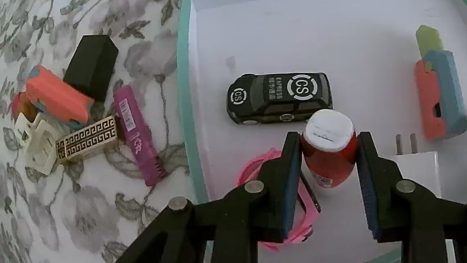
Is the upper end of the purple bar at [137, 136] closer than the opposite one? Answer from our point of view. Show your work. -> Ends: upper [121, 86]; lower [158, 184]
Axis, lower to upper (right, down, forward): [-0.49, -0.84, 0.23]
Result: Nope
